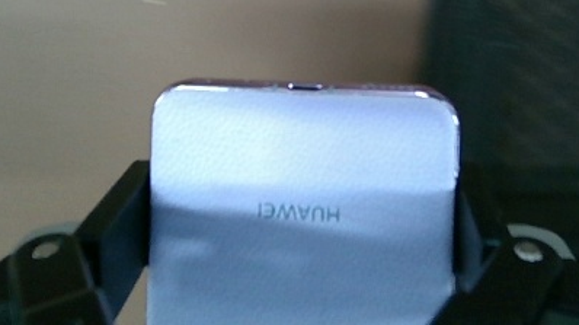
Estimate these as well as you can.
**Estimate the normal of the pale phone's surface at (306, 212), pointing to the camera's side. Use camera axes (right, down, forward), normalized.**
[-0.10, 0.26, -0.96]

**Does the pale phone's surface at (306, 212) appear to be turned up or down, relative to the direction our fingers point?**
Up.

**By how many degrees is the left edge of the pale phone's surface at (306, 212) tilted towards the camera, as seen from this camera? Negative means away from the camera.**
-4

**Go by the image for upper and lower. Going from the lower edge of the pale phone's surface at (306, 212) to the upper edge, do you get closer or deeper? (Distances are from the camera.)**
Closer.

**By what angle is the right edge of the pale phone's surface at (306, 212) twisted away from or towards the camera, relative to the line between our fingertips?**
1 deg towards.

